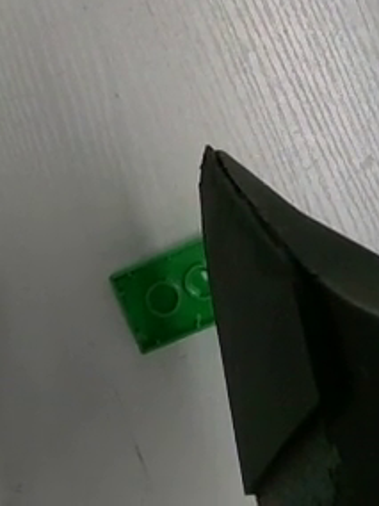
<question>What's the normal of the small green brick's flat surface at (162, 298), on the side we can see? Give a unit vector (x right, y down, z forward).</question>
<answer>x=-0.03, y=0.09, z=-1.00</answer>
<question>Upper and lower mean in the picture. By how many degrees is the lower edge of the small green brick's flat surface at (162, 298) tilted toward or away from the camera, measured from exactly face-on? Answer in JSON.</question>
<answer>{"direction": "away", "degrees": 9}</answer>
